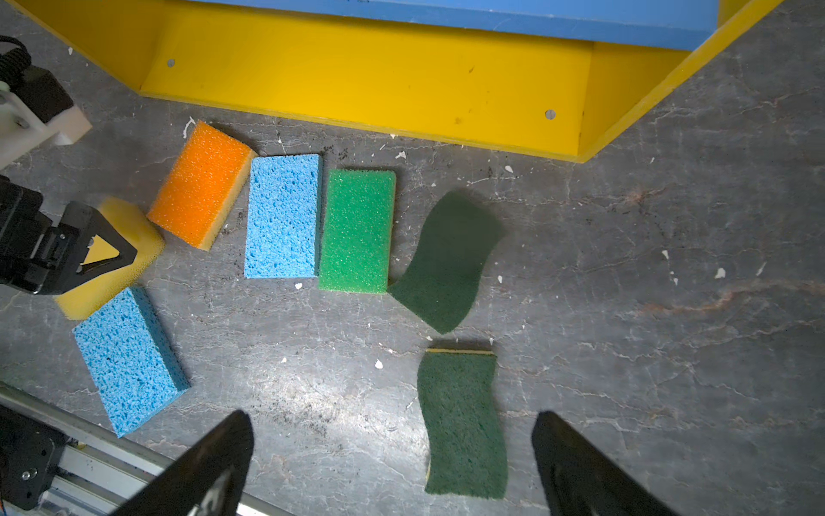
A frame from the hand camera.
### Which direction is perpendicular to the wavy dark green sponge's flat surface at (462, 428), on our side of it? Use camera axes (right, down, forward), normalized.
(-0.05, -0.11, -0.99)

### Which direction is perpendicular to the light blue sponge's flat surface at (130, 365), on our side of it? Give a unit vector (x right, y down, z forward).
(-0.05, -0.12, -0.99)

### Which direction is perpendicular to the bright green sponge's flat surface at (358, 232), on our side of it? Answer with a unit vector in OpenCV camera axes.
(-0.06, -0.12, -0.99)

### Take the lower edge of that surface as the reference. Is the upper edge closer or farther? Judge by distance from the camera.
Farther.

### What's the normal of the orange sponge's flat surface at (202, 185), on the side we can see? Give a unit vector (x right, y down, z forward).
(-0.03, -0.11, -0.99)

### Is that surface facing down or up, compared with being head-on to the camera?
Up.

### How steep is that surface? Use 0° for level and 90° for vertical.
1°.

